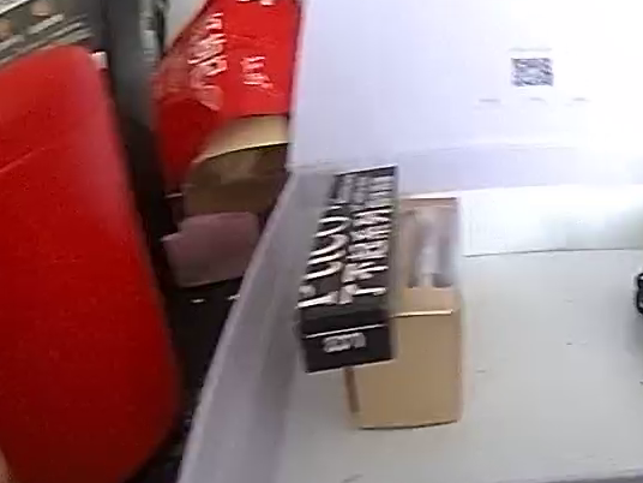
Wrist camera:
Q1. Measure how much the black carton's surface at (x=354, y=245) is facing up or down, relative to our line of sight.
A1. up by 66°

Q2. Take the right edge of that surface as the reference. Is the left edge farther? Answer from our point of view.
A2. yes

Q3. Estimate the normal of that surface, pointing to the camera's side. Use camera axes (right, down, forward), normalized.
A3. (-0.19, -0.90, -0.39)

